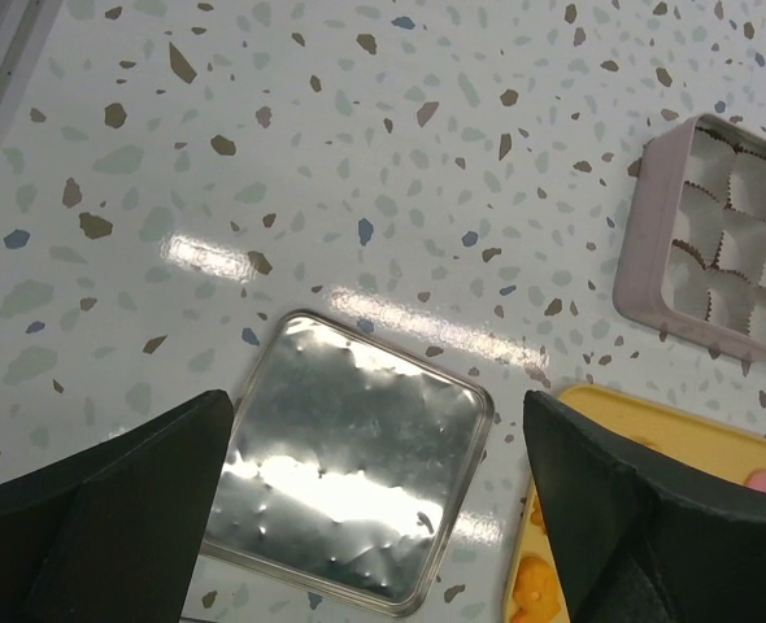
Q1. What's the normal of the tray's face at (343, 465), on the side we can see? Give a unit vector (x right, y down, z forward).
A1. (0.22, -0.09, -0.97)

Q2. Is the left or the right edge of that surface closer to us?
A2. the left edge

